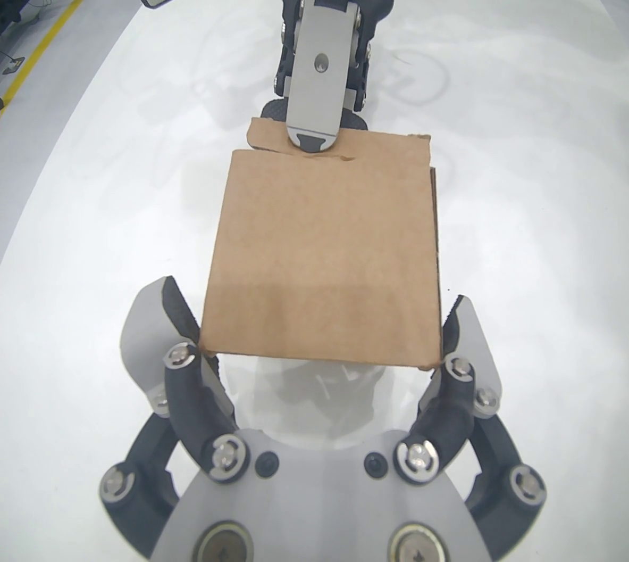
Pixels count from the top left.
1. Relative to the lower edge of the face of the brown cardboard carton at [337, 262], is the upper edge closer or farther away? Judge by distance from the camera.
farther away
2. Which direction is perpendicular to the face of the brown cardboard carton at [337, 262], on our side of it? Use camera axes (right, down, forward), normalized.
[0.02, -0.27, -0.96]
